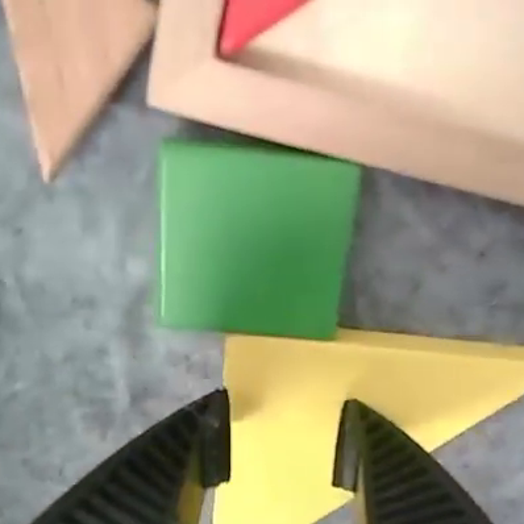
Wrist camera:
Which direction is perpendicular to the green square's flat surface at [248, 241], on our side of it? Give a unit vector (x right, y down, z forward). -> [-0.02, 0.34, -0.94]
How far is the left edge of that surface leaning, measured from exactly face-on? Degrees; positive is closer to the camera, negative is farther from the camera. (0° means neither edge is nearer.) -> -2
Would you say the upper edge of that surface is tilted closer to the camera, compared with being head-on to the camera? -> yes
